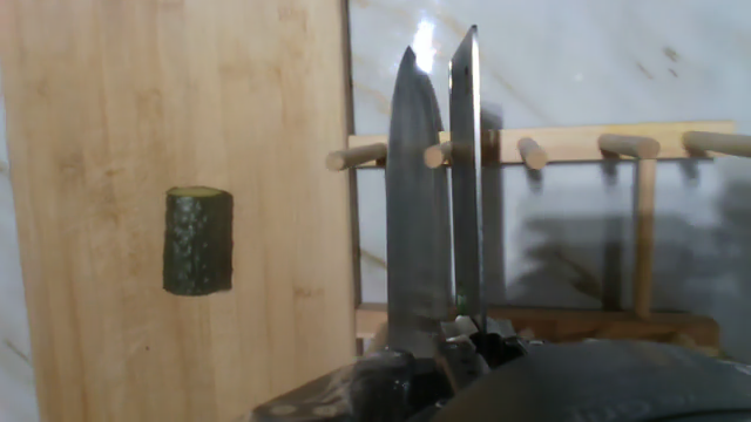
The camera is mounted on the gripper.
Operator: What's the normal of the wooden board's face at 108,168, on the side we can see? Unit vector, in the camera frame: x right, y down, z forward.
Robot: x=-0.17, y=0.13, z=-0.98
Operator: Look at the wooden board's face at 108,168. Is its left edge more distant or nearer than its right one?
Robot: more distant
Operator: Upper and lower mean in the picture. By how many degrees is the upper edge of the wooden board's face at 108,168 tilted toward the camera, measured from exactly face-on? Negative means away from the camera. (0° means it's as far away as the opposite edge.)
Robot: 4
